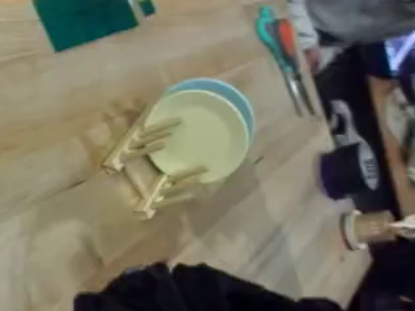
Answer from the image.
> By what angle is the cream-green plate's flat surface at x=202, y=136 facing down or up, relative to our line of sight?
down by 27°
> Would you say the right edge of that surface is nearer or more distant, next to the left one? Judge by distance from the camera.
nearer
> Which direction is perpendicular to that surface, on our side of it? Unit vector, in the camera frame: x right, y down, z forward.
[-0.21, 0.48, -0.85]
